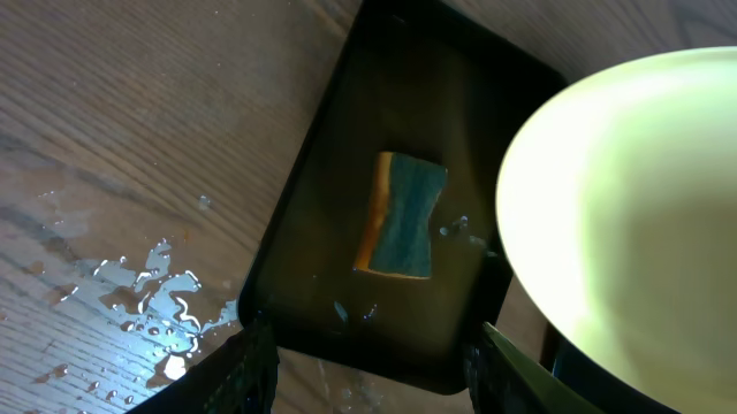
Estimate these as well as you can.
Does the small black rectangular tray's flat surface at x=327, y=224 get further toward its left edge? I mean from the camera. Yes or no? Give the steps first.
Normal (right, down, forward): (0.25, 0.02, -0.97)
Result: No.

